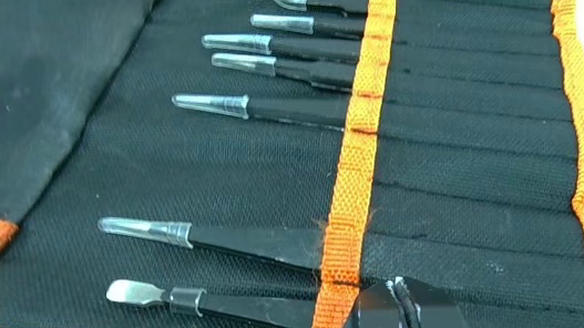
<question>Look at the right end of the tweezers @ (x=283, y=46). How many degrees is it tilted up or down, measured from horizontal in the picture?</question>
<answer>Down by 4°.</answer>
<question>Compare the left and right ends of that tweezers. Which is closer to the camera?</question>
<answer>Right.</answer>
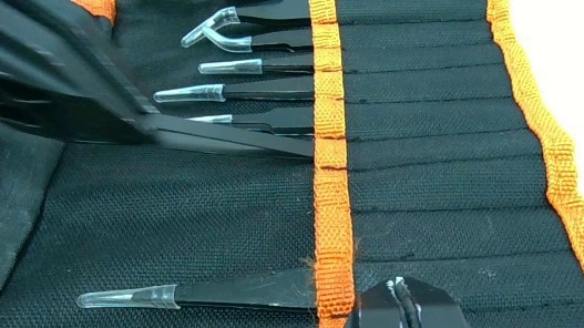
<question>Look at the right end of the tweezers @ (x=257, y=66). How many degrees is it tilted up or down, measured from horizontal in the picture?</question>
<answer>Up by 3°.</answer>
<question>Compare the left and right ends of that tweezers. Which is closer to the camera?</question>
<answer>Right.</answer>
